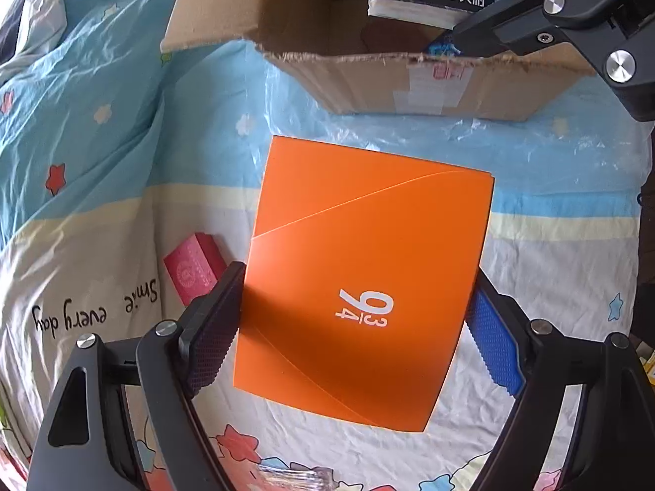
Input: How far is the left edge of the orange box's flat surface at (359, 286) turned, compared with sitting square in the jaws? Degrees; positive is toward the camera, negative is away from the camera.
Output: -7
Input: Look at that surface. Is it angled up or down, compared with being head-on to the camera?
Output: Down.
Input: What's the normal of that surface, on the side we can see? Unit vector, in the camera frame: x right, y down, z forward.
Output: (-0.19, 0.10, -0.98)
